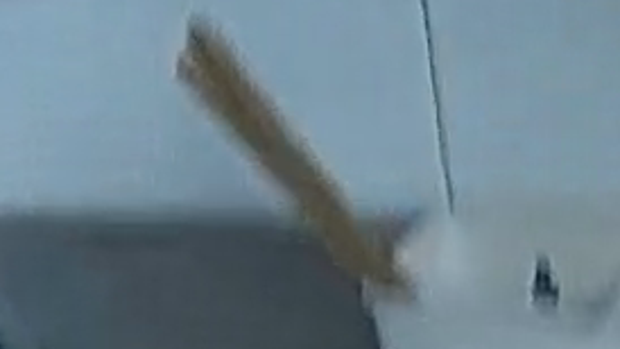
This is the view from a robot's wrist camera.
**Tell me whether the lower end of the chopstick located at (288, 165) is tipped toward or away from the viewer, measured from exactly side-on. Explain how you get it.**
Ends: lower (398, 298); upper (180, 32)
Axis, upper to lower (right, down, forward): (0.61, 0.73, 0.31)
Result: away from the viewer

